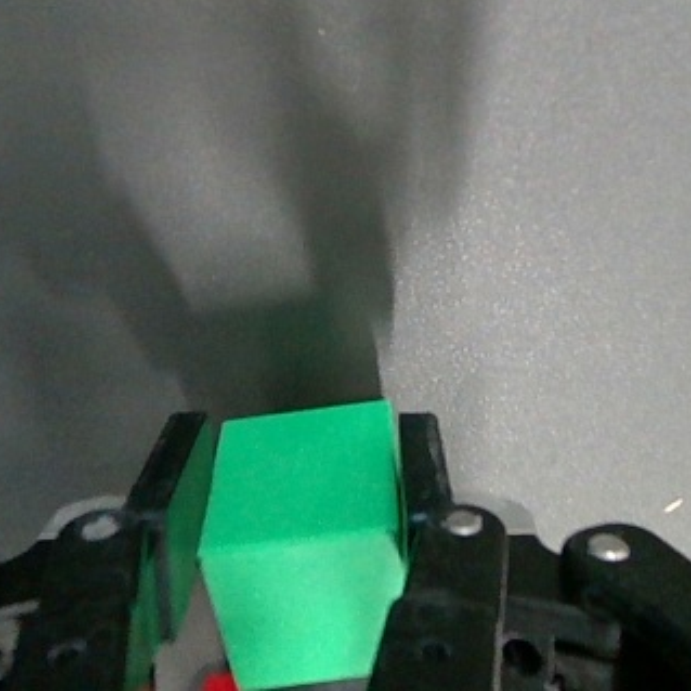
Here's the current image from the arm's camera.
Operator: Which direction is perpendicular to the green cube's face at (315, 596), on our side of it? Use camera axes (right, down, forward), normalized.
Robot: (0.04, 0.54, -0.84)
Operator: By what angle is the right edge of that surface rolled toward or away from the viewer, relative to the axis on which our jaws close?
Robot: Away by 3 degrees.
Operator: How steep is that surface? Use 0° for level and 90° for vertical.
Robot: 3 degrees.
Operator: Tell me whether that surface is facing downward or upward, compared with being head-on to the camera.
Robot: Down.
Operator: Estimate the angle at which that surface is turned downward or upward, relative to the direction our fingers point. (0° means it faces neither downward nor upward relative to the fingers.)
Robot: Down by 16 degrees.
